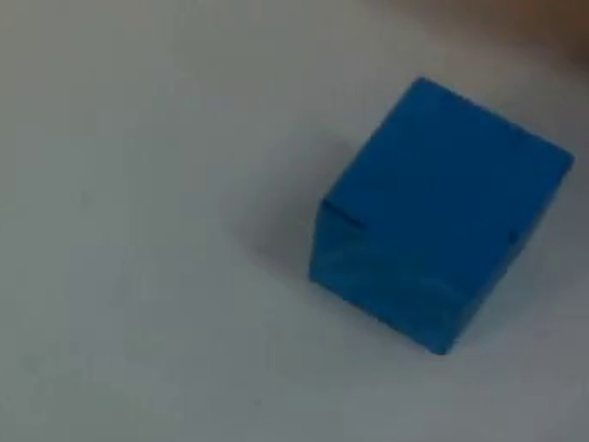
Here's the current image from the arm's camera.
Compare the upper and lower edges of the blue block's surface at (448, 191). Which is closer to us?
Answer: The lower edge
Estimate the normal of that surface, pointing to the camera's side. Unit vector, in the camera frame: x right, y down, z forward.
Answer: (0.05, -0.44, -0.90)
